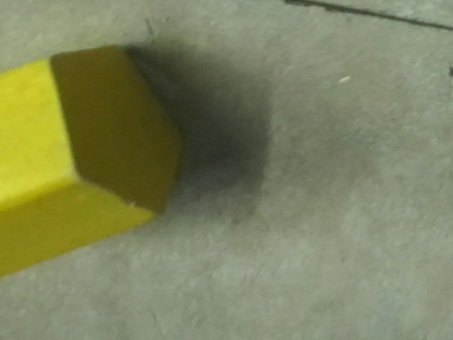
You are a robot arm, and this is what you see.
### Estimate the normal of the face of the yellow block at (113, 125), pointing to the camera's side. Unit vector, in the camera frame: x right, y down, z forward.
(0.82, -0.34, -0.45)

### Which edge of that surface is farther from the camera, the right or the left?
Right

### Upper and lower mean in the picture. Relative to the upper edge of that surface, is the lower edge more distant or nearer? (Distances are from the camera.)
Nearer

